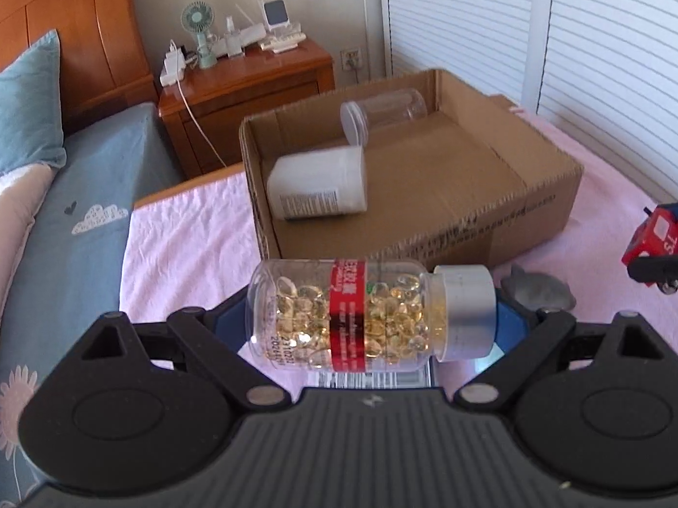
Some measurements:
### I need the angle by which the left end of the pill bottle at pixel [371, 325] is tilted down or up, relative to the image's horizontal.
1 degree down

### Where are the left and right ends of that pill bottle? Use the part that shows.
[246, 323] and [496, 317]

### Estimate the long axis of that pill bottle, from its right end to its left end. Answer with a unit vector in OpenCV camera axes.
[-1.00, 0.01, 0.05]

